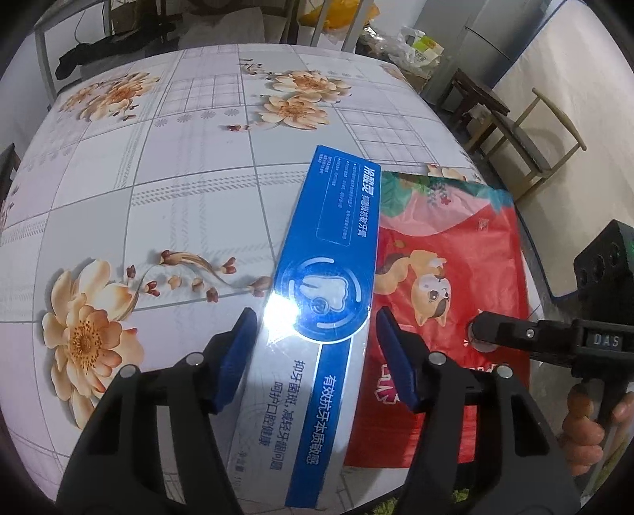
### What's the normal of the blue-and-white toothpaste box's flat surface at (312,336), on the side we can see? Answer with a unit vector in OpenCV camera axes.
x=0.16, y=-0.48, z=-0.87

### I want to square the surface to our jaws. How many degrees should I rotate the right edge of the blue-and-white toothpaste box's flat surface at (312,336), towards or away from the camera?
turn it 9° towards the camera

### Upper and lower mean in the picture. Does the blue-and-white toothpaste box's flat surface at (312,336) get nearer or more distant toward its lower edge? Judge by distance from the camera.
nearer

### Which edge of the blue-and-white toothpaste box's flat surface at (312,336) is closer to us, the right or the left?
the left edge

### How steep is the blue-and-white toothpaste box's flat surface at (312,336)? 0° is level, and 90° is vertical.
5°

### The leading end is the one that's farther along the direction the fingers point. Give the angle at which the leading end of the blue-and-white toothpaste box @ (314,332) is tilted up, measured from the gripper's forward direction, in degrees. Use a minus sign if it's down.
43

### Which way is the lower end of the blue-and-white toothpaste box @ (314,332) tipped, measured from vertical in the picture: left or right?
left

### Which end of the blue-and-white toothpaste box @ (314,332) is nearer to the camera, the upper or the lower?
the lower end

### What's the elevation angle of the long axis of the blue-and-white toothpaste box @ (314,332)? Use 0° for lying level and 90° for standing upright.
3°

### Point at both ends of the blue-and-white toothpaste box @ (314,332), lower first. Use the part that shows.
(277,508) and (347,150)

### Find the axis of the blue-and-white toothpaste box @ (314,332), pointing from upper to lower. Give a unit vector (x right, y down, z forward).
x=-0.18, y=0.85, z=-0.50

